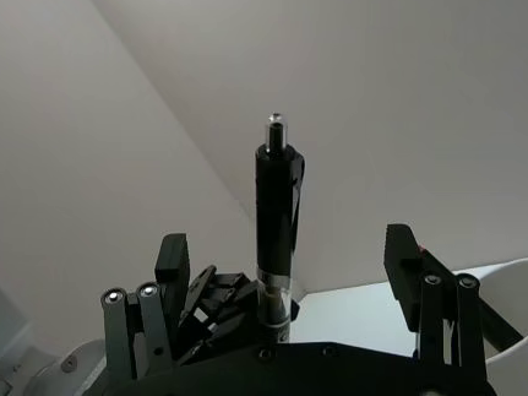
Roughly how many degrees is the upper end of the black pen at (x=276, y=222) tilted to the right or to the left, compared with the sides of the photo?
1 degree right
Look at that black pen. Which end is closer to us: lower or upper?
upper
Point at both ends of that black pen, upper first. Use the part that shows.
(x=278, y=114) and (x=274, y=341)
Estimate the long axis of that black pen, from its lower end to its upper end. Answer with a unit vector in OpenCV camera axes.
(0.00, -0.78, -0.62)
